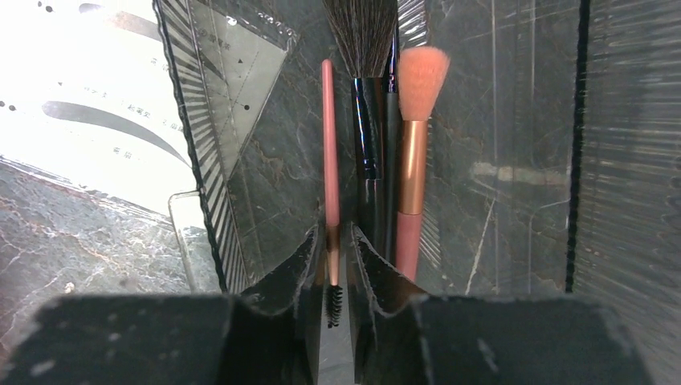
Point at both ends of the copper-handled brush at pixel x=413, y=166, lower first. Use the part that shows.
x=406, y=279 and x=420, y=46
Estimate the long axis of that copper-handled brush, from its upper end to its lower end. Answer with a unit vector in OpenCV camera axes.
x=0.00, y=0.96, z=0.28
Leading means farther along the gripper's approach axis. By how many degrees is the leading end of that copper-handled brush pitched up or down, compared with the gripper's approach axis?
56 degrees up
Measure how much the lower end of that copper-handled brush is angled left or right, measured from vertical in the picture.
4 degrees left
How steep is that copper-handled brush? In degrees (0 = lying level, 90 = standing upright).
2 degrees
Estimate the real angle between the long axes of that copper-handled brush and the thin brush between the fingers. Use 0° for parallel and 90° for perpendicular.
4 degrees
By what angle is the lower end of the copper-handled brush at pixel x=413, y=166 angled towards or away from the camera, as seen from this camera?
13 degrees away
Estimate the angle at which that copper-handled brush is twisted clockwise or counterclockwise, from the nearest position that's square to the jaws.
0 degrees
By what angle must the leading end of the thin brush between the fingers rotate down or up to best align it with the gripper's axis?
Turn it 52 degrees down
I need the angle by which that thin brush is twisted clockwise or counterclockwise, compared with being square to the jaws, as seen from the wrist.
2 degrees counterclockwise
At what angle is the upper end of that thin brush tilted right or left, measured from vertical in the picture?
2 degrees left
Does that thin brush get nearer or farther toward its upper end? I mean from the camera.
Nearer
